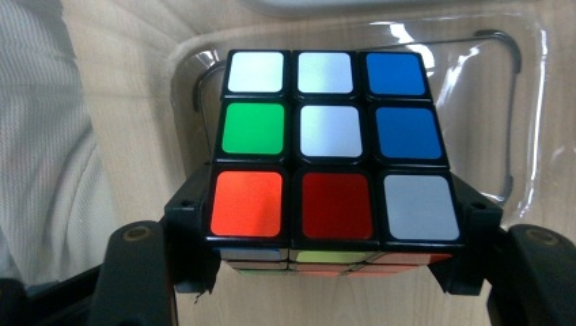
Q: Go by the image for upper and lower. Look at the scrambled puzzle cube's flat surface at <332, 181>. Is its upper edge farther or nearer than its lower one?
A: Farther.
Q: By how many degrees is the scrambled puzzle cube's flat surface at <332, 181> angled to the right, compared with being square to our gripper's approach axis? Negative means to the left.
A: -1
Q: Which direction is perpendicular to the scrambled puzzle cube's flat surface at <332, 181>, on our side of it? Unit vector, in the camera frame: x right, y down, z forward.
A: (0.00, -0.43, -0.91)
